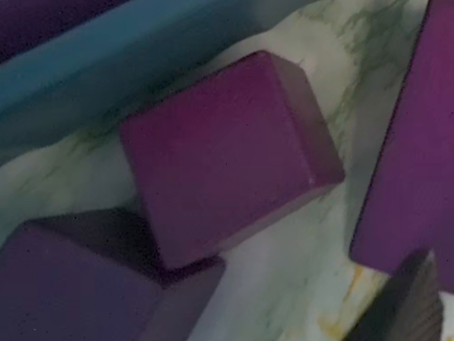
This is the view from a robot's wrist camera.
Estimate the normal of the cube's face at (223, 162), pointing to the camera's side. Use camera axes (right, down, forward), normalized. [-0.28, 0.07, -0.96]
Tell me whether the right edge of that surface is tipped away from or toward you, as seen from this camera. toward
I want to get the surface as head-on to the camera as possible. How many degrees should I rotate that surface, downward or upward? turn it up by 3°
